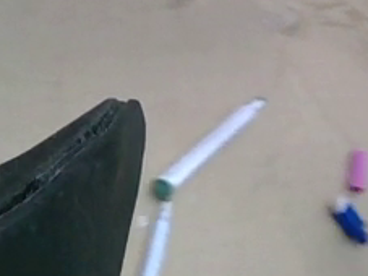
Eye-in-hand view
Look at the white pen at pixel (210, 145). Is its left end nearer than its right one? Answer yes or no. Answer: yes
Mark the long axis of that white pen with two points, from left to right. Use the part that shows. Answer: (154, 194) and (264, 98)
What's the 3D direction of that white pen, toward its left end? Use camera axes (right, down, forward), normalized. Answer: (-0.61, 0.50, -0.61)
